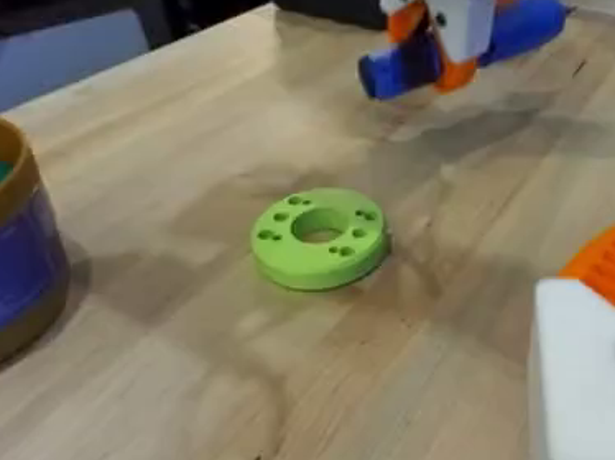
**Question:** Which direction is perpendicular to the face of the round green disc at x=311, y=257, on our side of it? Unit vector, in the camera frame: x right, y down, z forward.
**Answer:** [-0.16, -0.76, -0.63]

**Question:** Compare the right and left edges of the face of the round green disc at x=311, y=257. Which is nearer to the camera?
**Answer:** Right

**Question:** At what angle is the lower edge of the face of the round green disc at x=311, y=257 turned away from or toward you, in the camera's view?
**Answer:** Toward by 48°

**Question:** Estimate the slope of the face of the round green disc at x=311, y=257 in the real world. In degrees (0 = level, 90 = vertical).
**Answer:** 2°

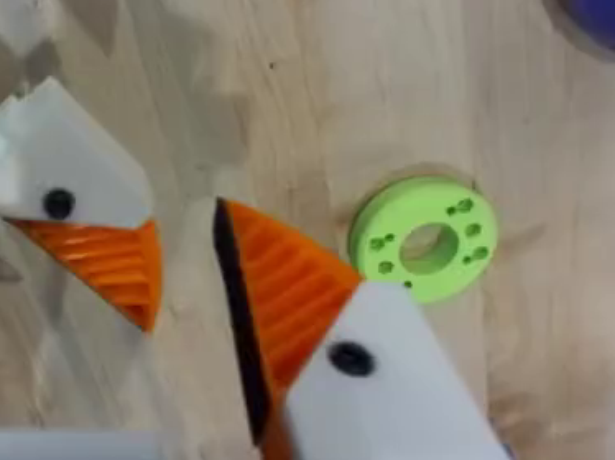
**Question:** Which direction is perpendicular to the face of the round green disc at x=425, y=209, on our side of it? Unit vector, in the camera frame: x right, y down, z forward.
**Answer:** [0.31, 0.43, -0.85]

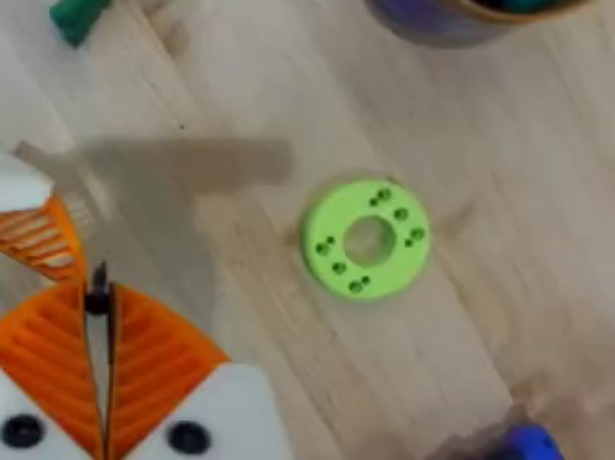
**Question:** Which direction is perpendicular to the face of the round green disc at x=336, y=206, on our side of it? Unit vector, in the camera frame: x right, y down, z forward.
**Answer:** [0.31, 0.11, -0.95]

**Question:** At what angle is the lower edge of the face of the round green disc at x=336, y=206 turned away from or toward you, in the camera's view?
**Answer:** Away by 5°

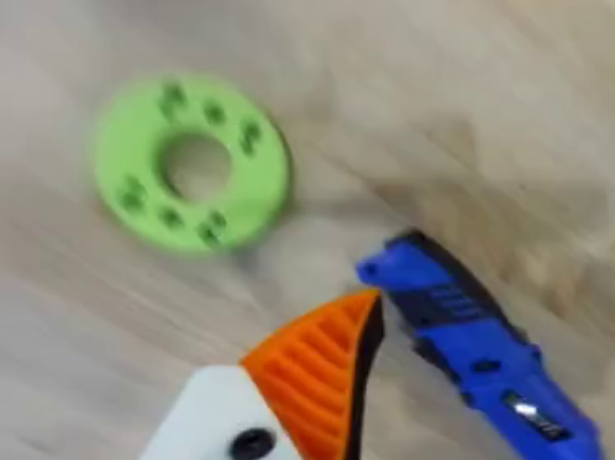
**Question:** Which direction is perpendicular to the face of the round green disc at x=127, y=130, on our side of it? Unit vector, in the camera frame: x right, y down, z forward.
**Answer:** [-0.07, 0.05, -1.00]

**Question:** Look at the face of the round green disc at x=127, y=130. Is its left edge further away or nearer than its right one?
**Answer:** Further away

